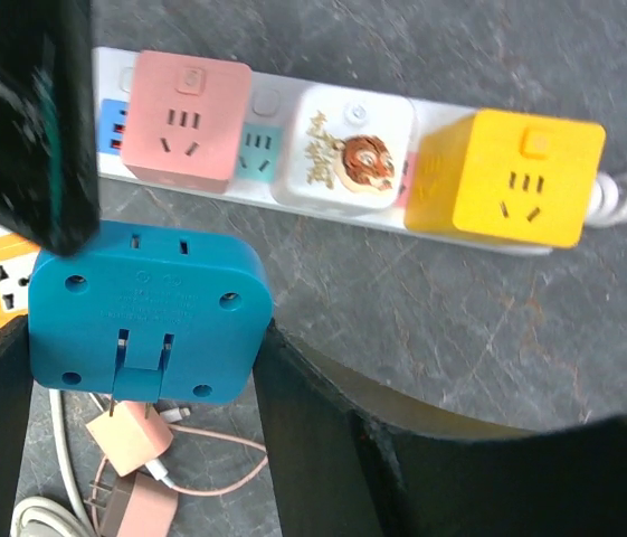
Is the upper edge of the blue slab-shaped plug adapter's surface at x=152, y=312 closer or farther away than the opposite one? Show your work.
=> Normal (right, down, forward): (0.26, 0.57, -0.77)
Result: closer
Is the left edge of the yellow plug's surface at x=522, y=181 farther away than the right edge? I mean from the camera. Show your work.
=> Normal (right, down, forward): (0.22, 0.06, -0.97)
Result: nope
